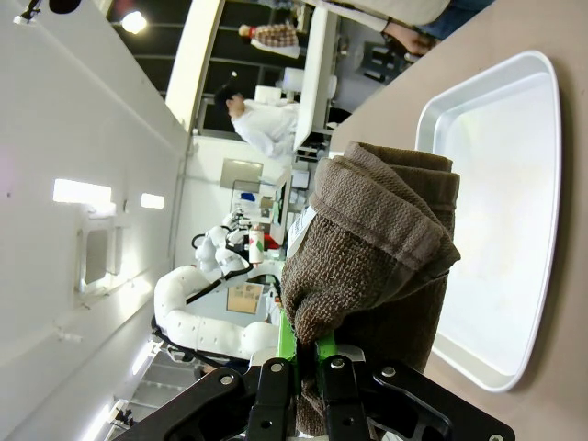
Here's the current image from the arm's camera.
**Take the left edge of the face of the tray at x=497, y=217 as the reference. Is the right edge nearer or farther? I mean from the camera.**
nearer

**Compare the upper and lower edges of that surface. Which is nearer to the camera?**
lower

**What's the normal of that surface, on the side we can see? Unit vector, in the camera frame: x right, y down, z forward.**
(-0.98, -0.13, -0.14)

